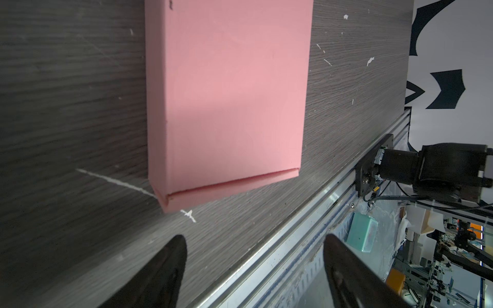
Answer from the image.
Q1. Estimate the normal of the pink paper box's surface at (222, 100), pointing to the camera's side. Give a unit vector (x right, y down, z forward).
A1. (0.59, 0.16, -0.79)

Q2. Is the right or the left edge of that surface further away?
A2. Right.

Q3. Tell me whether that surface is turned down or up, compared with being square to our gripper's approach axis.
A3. Up.

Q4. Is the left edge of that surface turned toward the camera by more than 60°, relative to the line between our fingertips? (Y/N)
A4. N

